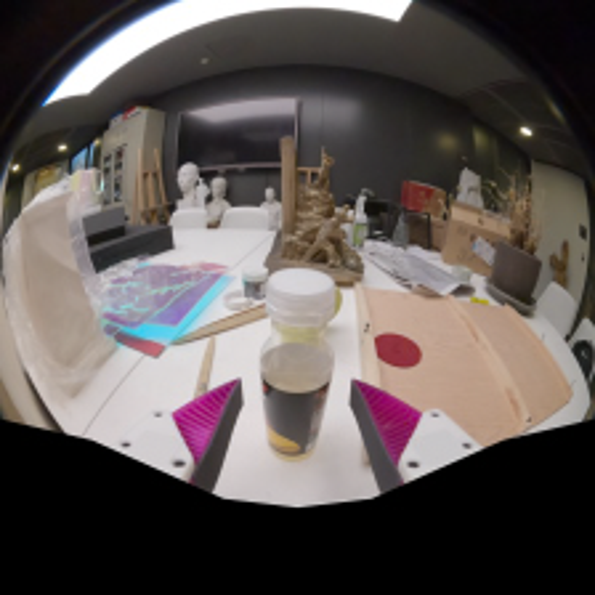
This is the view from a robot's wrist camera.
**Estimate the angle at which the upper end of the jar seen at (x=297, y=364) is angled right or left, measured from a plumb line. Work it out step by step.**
Ends: upper (x=304, y=269); lower (x=290, y=458)
Axis, lower to upper (right, down, forward): x=0.06, y=-0.93, z=-0.37
Up: x=0.05, y=-0.89, z=-0.46
Result: 0 degrees

